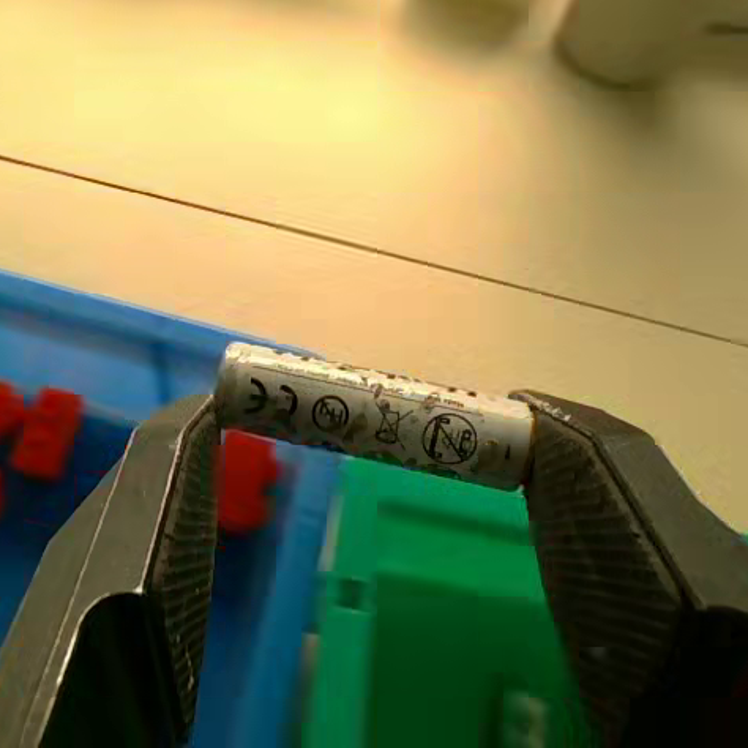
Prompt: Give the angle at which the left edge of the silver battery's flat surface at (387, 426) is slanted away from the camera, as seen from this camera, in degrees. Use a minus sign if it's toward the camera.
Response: -3

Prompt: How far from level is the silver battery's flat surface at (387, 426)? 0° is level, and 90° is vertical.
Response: 35°

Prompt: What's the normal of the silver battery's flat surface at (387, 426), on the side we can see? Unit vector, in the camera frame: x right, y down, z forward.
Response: (0.03, 0.07, -1.00)

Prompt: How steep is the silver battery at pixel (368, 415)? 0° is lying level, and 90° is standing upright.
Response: 7°

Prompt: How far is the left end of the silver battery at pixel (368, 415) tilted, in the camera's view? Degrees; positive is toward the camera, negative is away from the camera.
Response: 2

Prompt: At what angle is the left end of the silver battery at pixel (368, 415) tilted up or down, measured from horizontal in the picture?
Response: 14° up

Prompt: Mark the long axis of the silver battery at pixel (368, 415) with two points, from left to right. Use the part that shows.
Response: (219, 377) and (529, 455)

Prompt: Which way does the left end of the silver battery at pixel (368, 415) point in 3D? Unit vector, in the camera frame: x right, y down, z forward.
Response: (-0.97, -0.24, -0.03)

